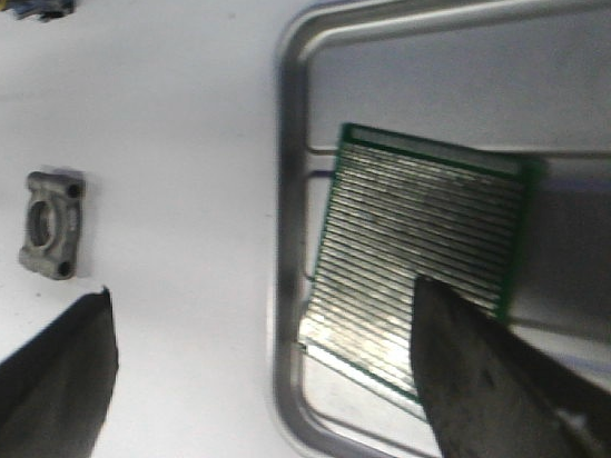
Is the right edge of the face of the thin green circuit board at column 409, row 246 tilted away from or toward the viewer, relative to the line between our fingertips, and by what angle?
Toward by 38°.

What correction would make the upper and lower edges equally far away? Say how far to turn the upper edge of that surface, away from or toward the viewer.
Turn it away from the viewer by 4°.

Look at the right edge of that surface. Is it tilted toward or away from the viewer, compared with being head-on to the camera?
Toward.

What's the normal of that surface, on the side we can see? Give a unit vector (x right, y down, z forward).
x=-0.56, y=0.04, z=-0.83

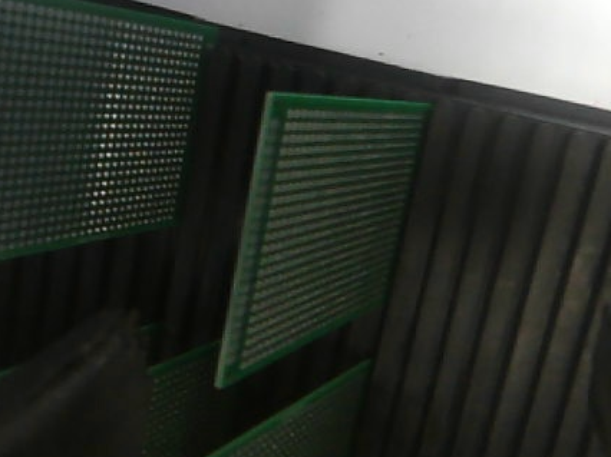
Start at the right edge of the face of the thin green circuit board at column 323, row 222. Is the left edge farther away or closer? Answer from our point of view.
Closer.

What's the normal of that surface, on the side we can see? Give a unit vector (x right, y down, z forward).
x=0.84, y=0.27, z=-0.47

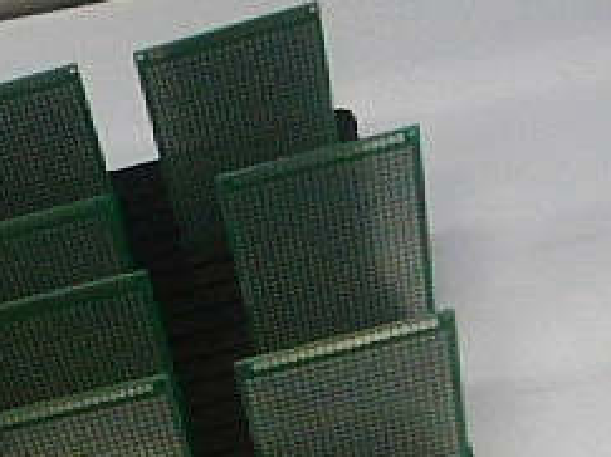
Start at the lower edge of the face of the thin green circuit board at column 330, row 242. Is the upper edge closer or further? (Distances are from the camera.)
Closer.

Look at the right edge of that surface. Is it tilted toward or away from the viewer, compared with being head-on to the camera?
Away.

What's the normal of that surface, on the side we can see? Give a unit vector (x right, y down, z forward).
x=0.23, y=0.54, z=-0.81

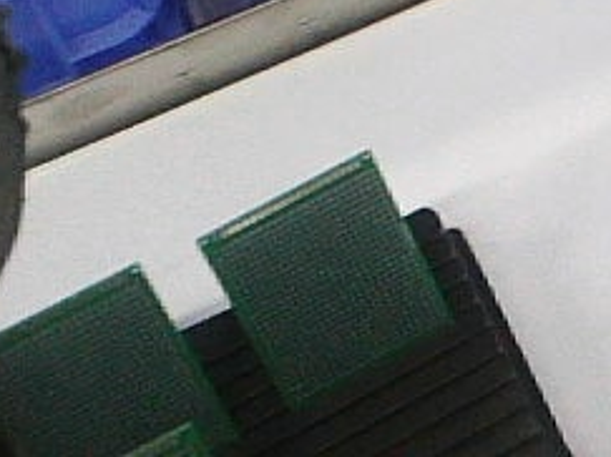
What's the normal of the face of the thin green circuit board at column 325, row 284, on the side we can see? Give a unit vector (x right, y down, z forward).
x=0.22, y=0.55, z=-0.80

